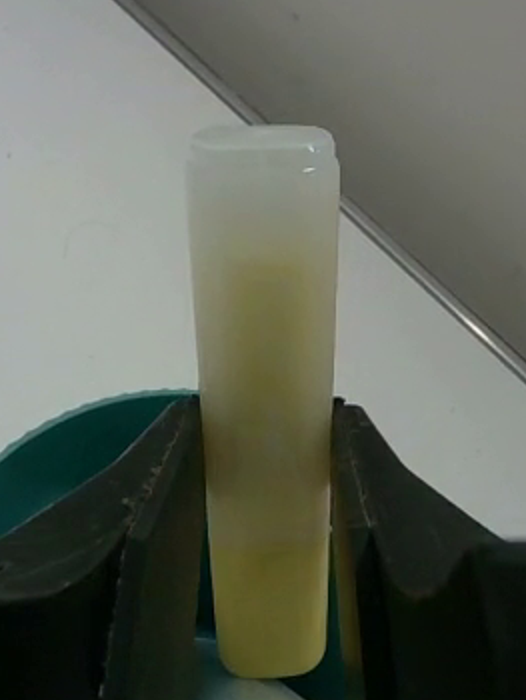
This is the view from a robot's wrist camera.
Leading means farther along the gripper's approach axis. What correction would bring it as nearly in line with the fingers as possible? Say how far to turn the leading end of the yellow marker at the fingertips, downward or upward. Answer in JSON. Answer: {"turn": "down", "degrees": 61}
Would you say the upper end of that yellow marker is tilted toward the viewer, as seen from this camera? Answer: yes
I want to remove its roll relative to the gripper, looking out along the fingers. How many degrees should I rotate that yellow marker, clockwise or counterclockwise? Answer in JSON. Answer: {"turn": "CCW", "degrees": 2}
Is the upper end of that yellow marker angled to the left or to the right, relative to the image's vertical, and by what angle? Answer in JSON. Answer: {"direction": "none", "degrees": 0}
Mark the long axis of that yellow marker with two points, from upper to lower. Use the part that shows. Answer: (270, 126) and (267, 677)
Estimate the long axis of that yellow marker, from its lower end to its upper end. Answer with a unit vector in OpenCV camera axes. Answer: [0.00, -0.92, -0.39]
